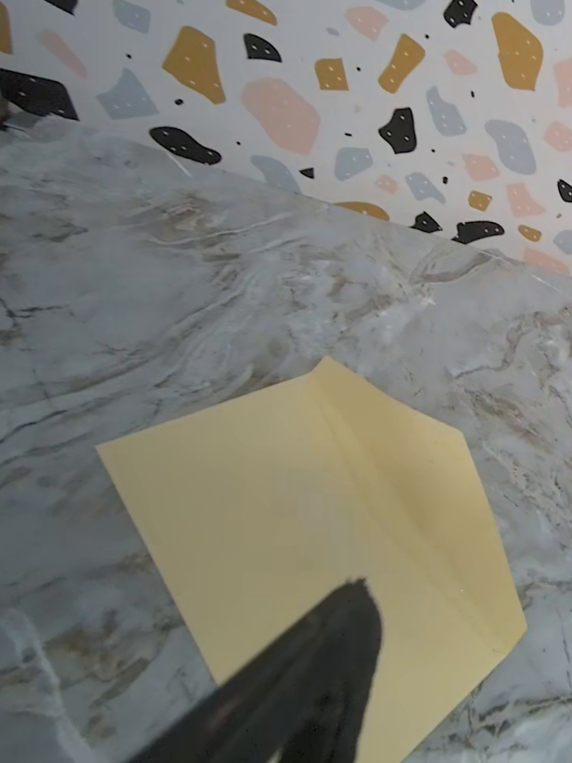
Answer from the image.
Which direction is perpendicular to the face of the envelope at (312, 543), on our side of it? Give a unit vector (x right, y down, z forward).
[0.04, -0.63, -0.77]
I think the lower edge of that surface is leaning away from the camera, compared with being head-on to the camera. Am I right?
no
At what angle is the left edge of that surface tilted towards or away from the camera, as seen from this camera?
towards by 3 degrees
